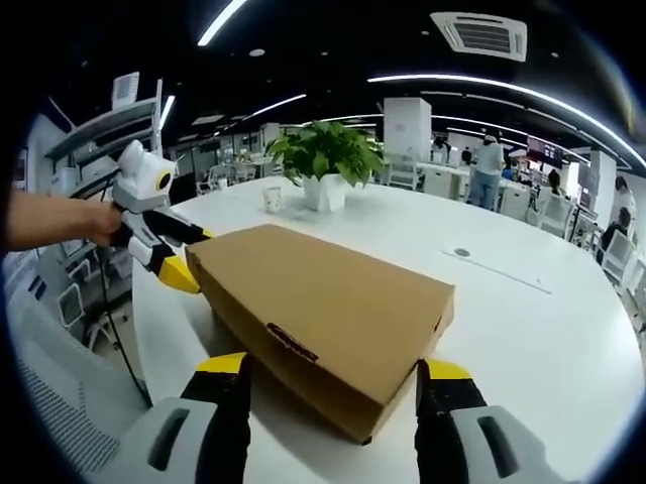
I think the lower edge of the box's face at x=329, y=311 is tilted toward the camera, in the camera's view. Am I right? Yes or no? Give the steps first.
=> Normal (right, down, forward): x=0.03, y=-0.92, z=-0.39
Result: yes
